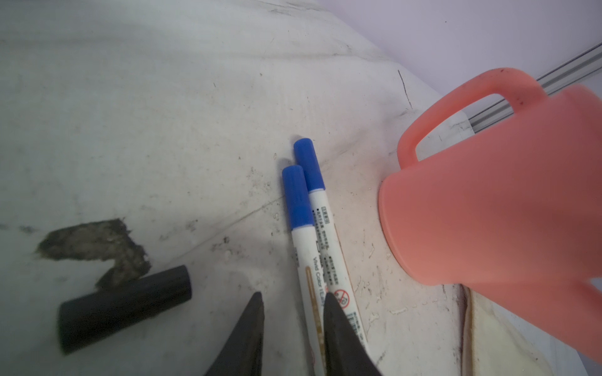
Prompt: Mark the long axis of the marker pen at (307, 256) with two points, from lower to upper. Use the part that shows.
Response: (325, 375) and (292, 165)

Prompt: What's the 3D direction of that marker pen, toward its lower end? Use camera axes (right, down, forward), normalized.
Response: (0.16, 0.95, -0.26)

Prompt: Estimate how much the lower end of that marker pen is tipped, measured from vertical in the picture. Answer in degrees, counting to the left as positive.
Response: -9

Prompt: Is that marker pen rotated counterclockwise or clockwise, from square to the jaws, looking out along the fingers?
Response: CCW

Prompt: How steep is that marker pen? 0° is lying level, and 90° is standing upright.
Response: 3°

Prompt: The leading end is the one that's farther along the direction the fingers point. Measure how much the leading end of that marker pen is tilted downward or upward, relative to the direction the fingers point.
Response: 47° up

